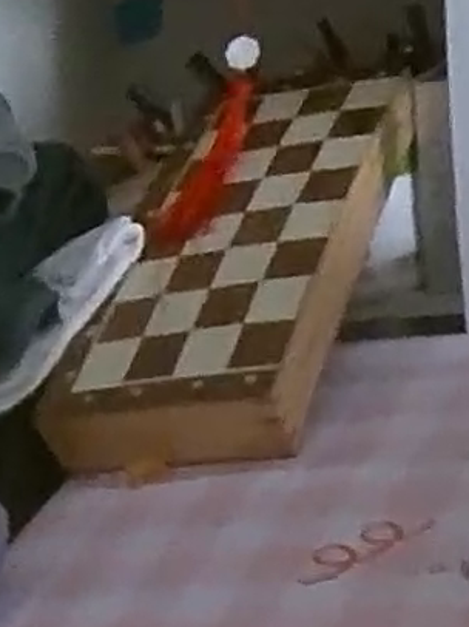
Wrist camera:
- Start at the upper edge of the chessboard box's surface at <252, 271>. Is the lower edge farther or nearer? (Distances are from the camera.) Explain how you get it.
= Normal (right, down, forward): x=-0.34, y=-0.71, z=-0.61
Result: nearer
